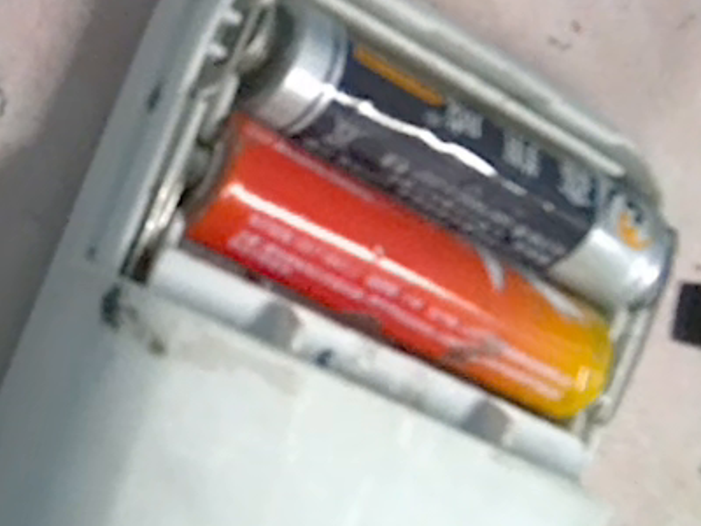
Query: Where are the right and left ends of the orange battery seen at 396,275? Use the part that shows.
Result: 603,387 and 209,174
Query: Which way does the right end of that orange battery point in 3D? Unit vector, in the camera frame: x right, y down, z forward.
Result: x=0.76, y=0.39, z=0.52
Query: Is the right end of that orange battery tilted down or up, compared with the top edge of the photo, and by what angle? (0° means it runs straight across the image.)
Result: 28 degrees down
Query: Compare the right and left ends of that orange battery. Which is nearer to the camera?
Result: left
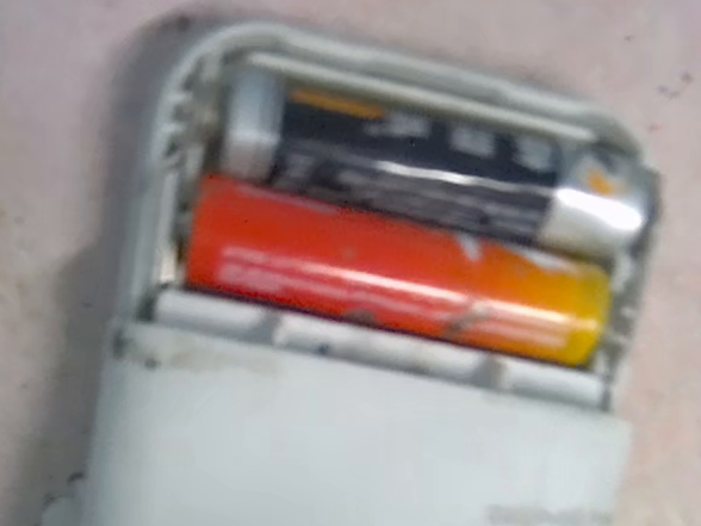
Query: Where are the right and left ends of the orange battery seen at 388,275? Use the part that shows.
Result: 603,329 and 189,226
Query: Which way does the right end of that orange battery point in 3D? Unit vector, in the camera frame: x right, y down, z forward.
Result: x=0.95, y=0.23, z=0.20
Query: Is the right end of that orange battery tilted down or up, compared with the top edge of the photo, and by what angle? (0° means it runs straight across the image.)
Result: 14 degrees down
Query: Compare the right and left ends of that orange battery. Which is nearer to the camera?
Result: left
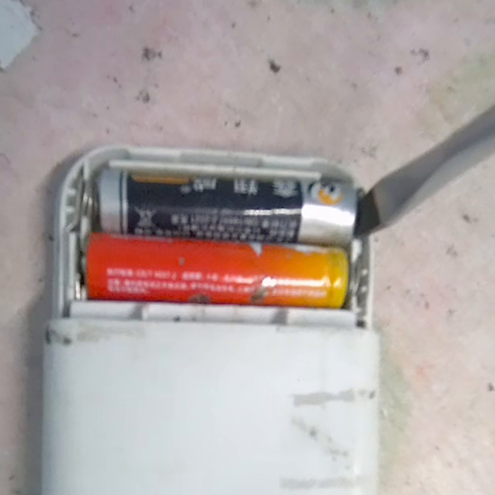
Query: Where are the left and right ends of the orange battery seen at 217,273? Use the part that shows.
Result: 86,269 and 348,278
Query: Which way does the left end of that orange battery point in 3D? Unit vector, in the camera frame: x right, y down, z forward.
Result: x=-0.97, y=-0.05, z=-0.22
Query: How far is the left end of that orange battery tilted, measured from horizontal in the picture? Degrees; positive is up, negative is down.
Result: 2
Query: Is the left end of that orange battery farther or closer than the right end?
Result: closer
